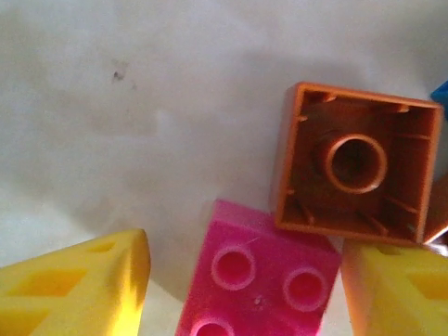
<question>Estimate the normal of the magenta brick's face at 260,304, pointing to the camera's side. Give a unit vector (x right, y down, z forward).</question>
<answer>[-0.03, 0.08, -1.00]</answer>
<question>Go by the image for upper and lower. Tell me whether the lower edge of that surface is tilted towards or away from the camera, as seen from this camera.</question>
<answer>Away.</answer>
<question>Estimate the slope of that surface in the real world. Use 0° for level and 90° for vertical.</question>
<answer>3°.</answer>
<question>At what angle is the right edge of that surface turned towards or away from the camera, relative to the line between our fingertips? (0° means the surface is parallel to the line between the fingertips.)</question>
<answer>1° away.</answer>
